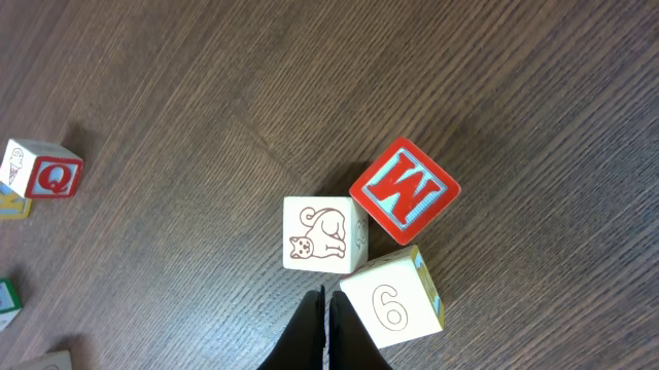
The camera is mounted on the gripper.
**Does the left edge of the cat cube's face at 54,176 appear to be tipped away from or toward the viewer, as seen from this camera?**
Toward

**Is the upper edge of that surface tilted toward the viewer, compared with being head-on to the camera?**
Yes

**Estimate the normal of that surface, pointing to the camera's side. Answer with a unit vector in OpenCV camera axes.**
(0.85, 0.42, -0.33)

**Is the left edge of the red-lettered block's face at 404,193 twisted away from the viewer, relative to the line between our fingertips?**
Yes

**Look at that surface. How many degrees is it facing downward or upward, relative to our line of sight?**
0°

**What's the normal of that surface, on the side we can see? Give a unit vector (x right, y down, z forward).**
(-0.34, -0.03, -0.94)

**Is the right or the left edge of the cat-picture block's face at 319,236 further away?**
Left

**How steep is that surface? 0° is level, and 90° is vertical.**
0°

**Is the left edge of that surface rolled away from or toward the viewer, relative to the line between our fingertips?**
Away

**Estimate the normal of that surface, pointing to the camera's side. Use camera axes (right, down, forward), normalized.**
(-0.33, -0.02, -0.94)

